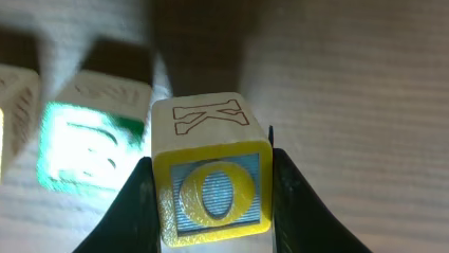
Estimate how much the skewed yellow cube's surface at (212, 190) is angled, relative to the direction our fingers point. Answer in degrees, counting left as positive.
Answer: -6
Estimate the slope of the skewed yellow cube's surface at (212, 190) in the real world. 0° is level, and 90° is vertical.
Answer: 3 degrees.
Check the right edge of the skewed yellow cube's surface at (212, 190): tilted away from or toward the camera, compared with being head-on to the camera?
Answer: Away from the camera.
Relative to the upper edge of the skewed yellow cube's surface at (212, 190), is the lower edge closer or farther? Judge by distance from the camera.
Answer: Farther.
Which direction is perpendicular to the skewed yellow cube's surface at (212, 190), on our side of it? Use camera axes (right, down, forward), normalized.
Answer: [0.15, 0.42, -0.89]
